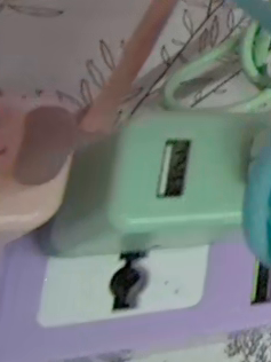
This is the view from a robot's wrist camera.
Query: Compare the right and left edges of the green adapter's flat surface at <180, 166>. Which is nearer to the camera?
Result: Left.
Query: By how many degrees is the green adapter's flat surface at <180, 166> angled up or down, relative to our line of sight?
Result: 7 degrees up.
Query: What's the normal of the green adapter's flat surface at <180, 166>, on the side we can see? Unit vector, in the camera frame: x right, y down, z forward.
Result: [0.24, -0.11, -0.96]
